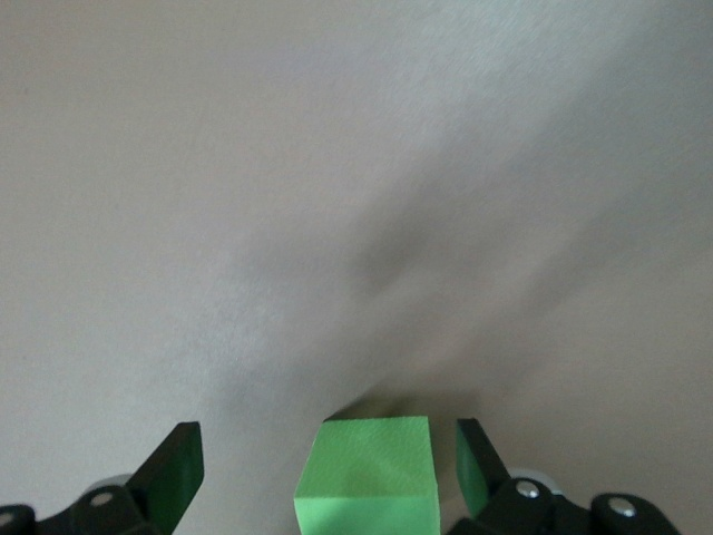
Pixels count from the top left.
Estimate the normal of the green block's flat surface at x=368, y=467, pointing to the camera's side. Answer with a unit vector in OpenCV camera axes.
(-0.13, -0.96, -0.23)

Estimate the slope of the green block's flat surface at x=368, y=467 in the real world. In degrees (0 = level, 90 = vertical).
89°.

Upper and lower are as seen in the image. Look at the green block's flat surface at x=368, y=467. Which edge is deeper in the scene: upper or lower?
The upper edge.

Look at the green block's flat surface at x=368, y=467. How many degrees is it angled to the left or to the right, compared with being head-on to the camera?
To the left by 11°.

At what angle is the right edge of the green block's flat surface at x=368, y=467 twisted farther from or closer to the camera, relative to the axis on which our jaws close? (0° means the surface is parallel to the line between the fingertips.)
Closer to the camera by 7°.

